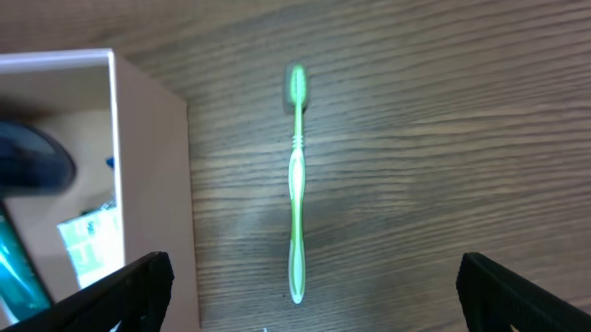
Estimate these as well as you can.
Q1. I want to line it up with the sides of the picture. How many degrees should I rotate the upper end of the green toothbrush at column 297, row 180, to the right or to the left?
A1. 0 degrees

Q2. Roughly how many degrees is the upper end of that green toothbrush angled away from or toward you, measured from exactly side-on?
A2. toward by 6 degrees

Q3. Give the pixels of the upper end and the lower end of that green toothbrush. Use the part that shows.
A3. column 297, row 63 and column 296, row 303

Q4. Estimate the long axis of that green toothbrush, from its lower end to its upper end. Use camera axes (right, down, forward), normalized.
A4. (0.00, -1.00, -0.05)

